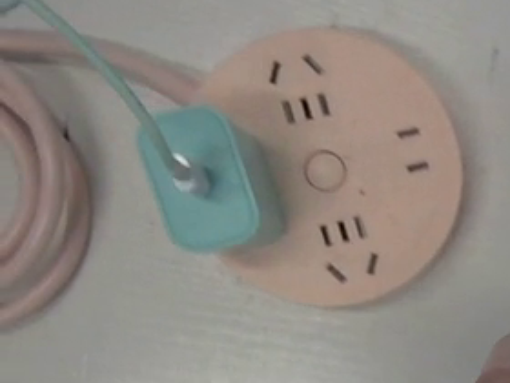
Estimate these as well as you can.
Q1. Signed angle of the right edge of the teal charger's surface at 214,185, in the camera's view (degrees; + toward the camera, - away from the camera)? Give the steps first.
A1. Normal (right, down, forward): [-0.18, -0.10, -0.98]
Result: 13

